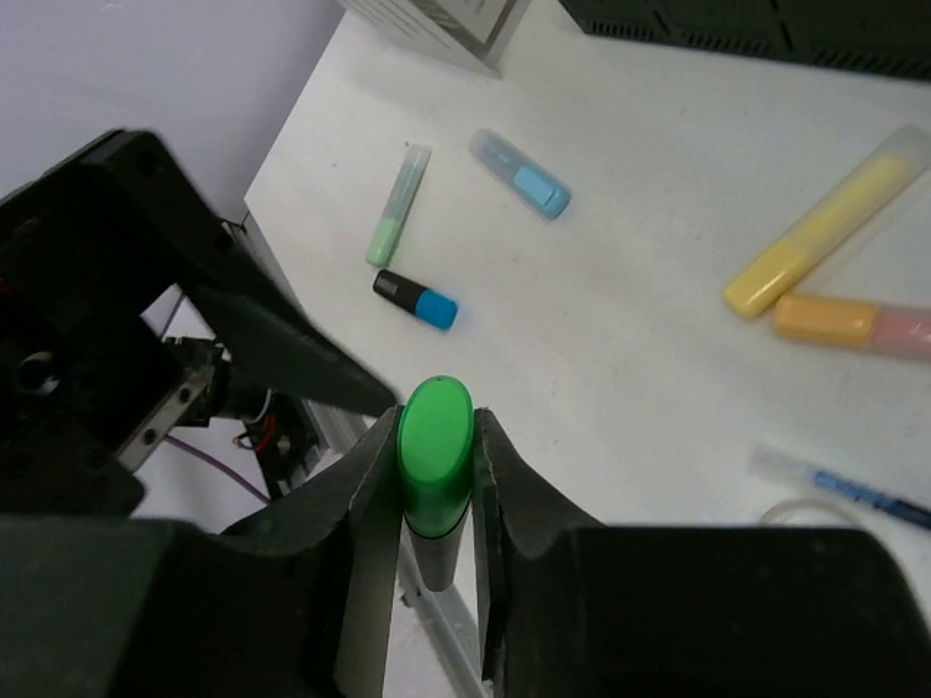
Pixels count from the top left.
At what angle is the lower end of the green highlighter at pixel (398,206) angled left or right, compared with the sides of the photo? 22° left
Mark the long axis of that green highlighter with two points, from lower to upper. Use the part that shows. (374,266) and (422,145)
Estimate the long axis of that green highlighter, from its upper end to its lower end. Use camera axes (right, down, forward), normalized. [-0.37, 0.93, 0.01]
